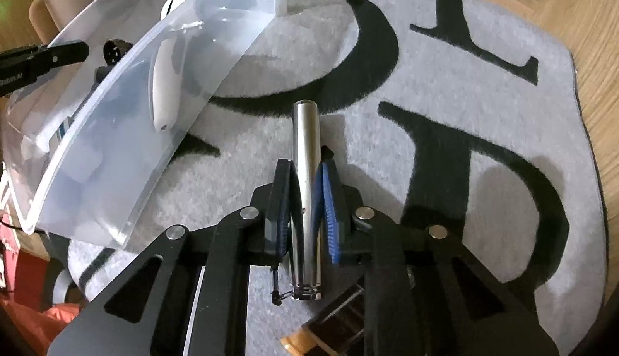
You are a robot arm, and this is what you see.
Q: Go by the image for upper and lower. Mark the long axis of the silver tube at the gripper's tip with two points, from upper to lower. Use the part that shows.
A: 305,100 and 306,299
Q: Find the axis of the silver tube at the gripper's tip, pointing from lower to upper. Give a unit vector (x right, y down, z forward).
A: [-0.01, -0.97, 0.25]
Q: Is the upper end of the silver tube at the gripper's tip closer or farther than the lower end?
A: Farther.
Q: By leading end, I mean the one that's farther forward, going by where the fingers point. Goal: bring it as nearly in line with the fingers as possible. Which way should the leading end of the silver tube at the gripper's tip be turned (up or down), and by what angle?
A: Turn it 44° down.
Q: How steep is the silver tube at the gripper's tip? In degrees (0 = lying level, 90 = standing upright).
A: 5°.
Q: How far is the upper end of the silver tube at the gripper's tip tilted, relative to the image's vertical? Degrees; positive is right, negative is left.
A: 0
